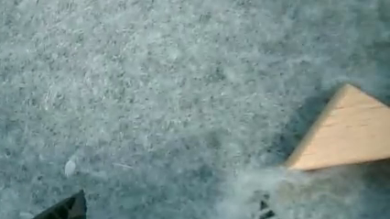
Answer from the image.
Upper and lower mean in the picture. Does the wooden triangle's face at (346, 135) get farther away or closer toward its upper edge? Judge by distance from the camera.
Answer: farther away
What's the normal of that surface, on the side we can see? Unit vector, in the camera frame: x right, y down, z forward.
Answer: x=0.00, y=-0.20, z=-0.98
